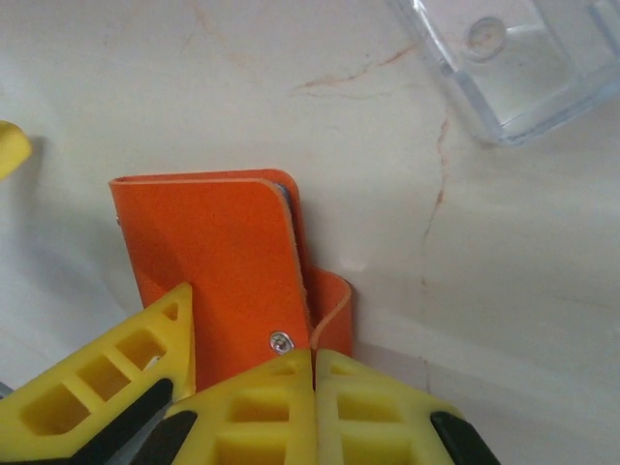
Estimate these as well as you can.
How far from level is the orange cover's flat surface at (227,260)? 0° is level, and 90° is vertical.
1 degree.
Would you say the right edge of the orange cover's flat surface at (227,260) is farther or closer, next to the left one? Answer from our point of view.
Closer.
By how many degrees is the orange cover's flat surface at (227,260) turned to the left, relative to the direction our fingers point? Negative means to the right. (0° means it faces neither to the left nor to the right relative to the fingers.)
27
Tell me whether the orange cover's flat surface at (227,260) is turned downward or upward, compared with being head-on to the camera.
Down.
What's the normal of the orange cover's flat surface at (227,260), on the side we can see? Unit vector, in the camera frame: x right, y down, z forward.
[-0.45, 0.34, -0.82]
